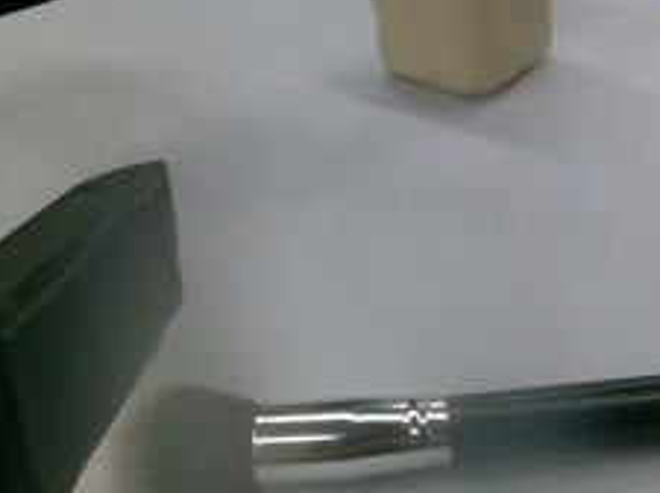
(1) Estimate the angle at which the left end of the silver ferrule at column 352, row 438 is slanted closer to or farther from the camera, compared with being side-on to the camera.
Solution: 6 deg farther
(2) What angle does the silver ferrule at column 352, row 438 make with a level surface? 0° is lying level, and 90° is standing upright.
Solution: 3 deg
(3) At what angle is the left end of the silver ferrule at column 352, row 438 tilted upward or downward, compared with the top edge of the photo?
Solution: 3 deg down
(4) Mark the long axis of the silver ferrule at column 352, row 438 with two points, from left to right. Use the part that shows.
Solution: column 252, row 442 and column 449, row 433
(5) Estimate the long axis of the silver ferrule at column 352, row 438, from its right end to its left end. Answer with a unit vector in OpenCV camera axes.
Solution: (-0.99, 0.03, 0.13)
